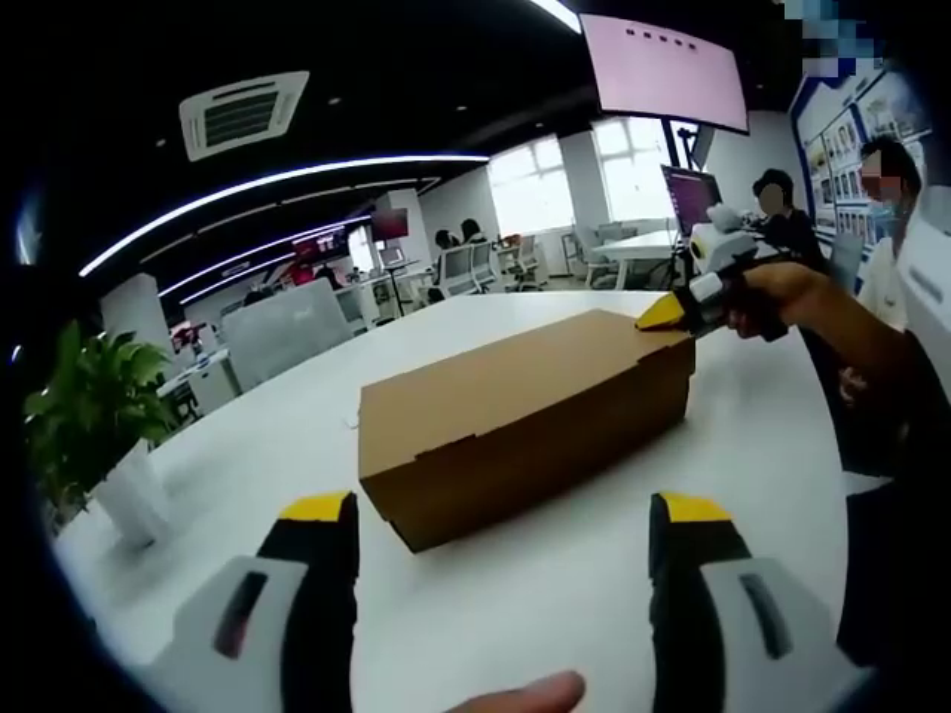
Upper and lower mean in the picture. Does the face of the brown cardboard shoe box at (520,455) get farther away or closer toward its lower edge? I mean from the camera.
Farther away.
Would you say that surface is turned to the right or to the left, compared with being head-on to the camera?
To the right.
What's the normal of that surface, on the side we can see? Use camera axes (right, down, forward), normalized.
x=0.33, y=0.31, z=-0.89
